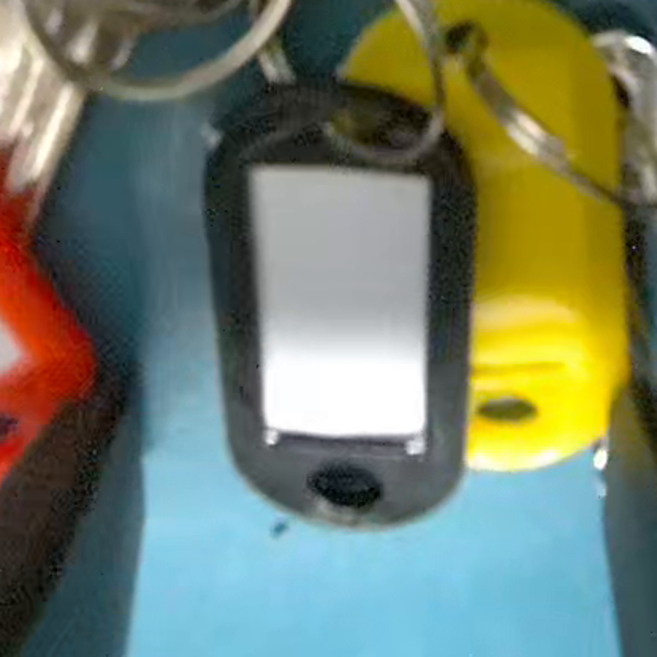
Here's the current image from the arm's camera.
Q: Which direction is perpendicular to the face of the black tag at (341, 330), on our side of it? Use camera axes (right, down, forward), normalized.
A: (-0.03, 0.70, -0.71)
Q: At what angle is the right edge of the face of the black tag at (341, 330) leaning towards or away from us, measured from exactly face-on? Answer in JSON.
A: {"direction": "towards", "degrees": 2}
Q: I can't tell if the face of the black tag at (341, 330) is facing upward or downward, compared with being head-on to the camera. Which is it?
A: down
